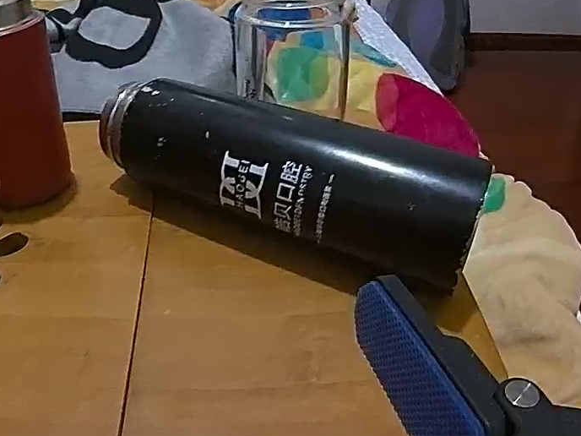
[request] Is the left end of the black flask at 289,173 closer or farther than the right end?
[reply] farther
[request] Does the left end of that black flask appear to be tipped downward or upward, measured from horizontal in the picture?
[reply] up
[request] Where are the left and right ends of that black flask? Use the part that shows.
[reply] 100,113 and 476,234
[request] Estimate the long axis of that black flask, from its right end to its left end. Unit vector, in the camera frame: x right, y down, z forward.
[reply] (-0.89, -0.32, 0.31)
